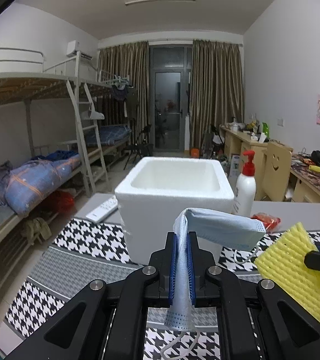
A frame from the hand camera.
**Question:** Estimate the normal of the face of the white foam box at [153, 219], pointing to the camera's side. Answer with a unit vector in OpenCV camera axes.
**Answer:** x=-0.17, y=0.40, z=-0.90

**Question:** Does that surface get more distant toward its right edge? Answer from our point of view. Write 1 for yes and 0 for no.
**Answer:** 0

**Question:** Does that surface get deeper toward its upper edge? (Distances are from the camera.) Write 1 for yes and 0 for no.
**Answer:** 0

